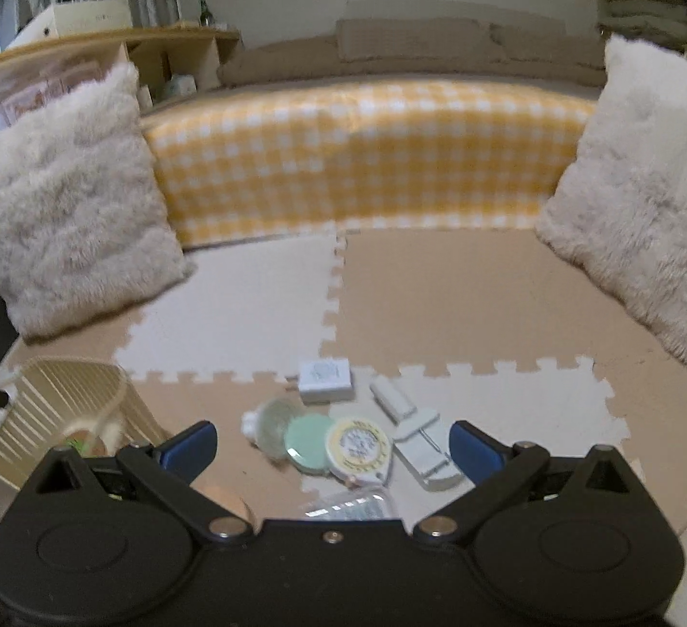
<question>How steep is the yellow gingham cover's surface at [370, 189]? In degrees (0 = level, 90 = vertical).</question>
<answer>80°</answer>
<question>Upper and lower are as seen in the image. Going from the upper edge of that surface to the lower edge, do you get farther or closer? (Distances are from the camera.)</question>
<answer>Farther</answer>
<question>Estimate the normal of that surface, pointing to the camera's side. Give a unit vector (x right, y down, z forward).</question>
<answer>[-0.04, 0.78, -0.63]</answer>
